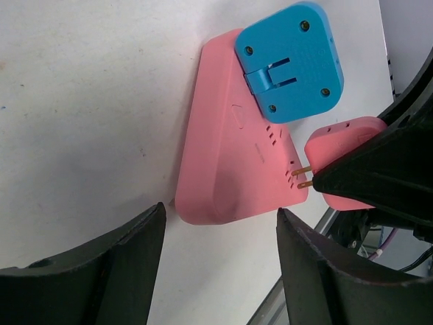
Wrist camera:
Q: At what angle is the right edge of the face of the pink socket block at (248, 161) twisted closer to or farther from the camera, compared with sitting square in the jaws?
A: 52° farther
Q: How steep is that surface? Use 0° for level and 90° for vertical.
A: 9°
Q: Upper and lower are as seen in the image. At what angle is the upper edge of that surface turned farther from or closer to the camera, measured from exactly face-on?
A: 8° farther
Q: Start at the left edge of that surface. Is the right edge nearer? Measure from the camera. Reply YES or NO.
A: NO
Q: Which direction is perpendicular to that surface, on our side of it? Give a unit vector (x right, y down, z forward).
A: [0.75, -0.08, -0.66]
